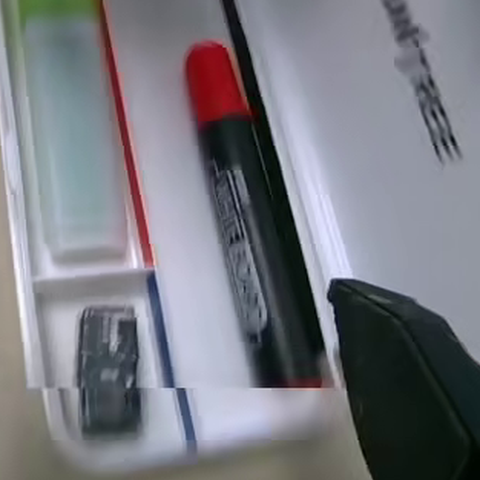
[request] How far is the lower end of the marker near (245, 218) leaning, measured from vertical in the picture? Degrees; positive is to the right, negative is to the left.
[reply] 13
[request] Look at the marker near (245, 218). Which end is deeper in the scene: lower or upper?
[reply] upper
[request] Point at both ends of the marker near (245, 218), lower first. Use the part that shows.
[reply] (286, 392) and (202, 42)
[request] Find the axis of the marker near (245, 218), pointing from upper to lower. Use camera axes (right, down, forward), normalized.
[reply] (0.21, 0.92, -0.32)
